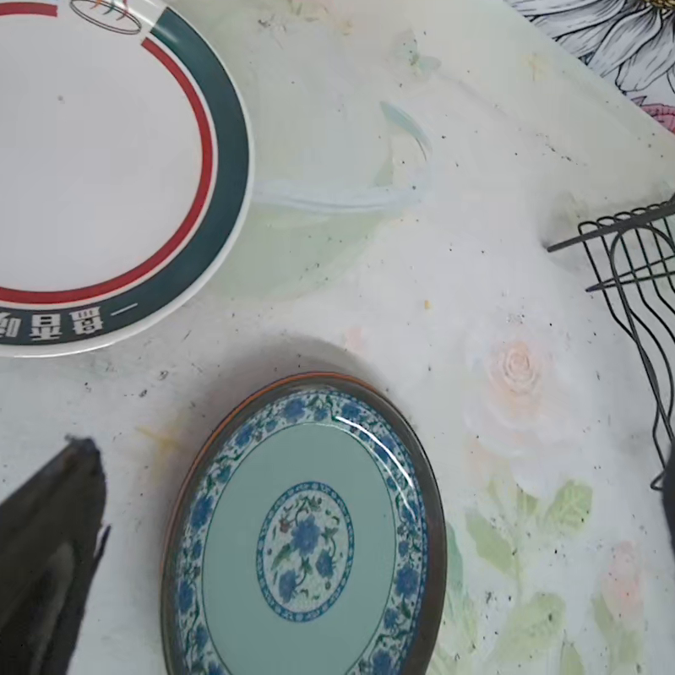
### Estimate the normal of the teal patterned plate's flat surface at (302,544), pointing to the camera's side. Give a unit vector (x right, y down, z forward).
(0.51, -0.15, -0.85)

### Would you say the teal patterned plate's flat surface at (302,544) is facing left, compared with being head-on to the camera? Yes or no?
No

